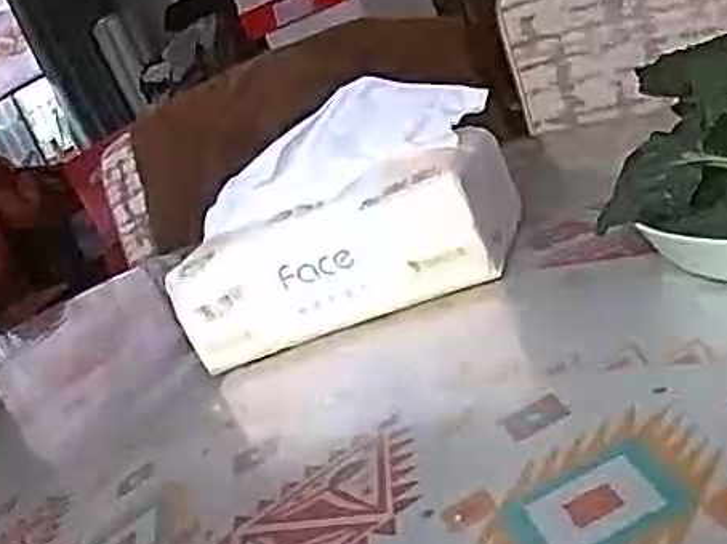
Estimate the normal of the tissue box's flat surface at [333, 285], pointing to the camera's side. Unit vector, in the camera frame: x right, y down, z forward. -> [-0.25, 0.35, -0.90]
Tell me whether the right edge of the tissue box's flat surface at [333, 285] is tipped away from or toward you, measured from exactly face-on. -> toward me
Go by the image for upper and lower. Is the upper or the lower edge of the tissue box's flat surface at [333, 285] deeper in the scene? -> the lower edge
